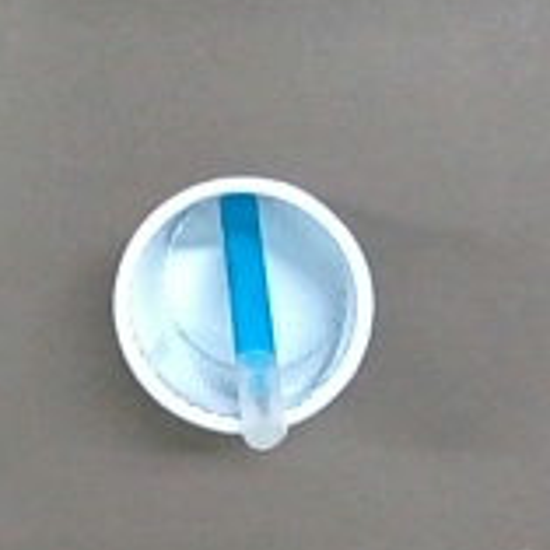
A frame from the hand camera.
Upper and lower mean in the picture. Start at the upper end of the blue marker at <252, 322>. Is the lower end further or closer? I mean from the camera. Closer
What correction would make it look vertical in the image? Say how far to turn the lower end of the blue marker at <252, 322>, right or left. Turn it 6° left
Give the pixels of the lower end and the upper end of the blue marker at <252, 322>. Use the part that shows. <265, 450> and <238, 193>
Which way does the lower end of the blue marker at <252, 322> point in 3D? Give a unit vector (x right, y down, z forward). x=0.09, y=0.75, z=-0.66
